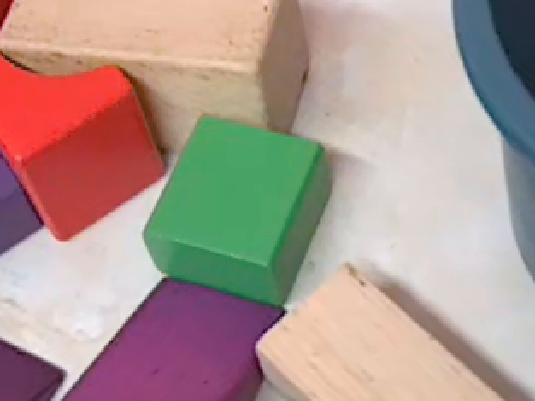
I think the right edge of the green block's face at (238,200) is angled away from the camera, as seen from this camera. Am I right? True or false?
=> false
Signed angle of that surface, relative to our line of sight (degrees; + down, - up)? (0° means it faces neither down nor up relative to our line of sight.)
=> -37
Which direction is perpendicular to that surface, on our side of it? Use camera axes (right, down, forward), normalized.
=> (-0.16, -0.60, -0.79)
